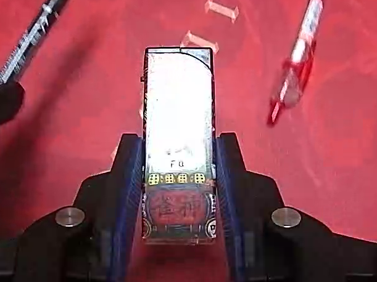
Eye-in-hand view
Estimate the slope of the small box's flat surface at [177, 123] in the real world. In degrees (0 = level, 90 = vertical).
6 deg
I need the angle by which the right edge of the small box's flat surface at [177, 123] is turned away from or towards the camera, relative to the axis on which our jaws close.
towards the camera by 1 deg
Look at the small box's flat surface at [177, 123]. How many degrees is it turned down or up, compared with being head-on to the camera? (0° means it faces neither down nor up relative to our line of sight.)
up by 14 deg
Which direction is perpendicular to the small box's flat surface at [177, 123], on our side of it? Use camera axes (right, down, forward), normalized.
[0.02, -0.19, -0.98]
